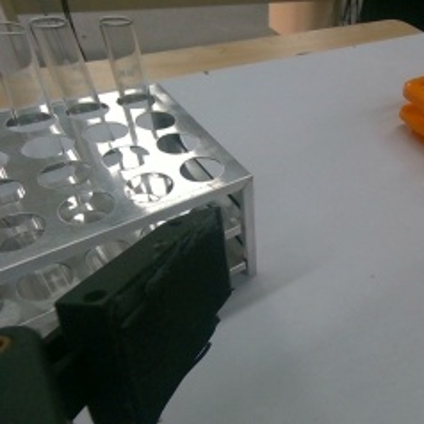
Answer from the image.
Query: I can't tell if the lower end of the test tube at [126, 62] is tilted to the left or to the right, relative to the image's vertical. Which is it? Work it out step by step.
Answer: Ends: lower [137, 105]; upper [114, 16]
Result: to the right
